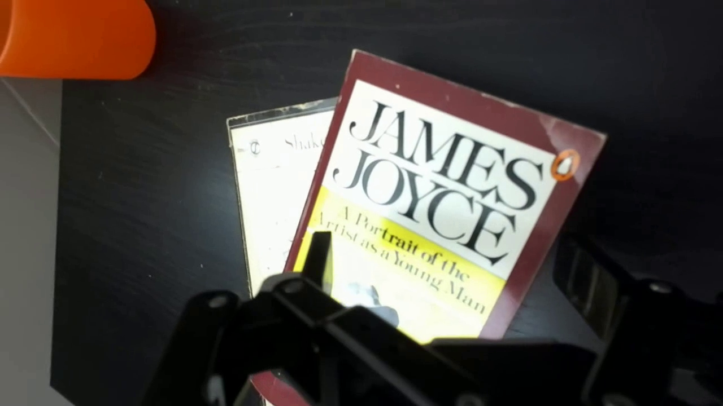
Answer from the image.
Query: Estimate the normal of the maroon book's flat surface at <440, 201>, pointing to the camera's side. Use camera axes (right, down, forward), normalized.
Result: x=-0.50, y=0.13, z=-0.86
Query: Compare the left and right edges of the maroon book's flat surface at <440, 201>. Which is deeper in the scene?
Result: the left edge
